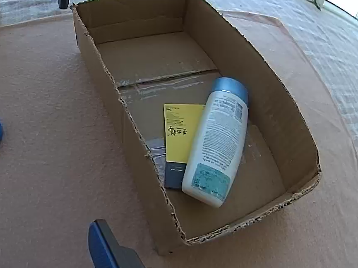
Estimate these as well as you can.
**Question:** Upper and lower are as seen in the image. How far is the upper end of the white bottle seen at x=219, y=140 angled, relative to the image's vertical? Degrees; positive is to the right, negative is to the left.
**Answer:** 13

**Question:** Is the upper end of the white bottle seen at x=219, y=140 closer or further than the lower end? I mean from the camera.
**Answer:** further

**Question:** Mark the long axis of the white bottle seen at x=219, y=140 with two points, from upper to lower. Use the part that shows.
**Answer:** x=230, y=77 and x=201, y=201

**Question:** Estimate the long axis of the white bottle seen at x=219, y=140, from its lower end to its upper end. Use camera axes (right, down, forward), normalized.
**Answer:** [0.30, -0.72, 0.63]

